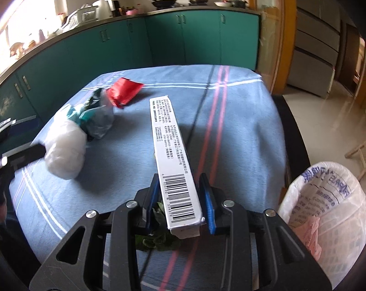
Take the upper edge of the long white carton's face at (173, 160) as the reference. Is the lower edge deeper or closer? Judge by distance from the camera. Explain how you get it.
Normal (right, down, forward): [0.01, -0.62, -0.78]
Result: closer
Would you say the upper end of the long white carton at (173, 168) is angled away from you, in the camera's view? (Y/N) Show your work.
Ends: upper (158, 96); lower (190, 238)
Axis, lower to upper (right, down, forward): [-0.23, -0.76, 0.61]
Result: Y
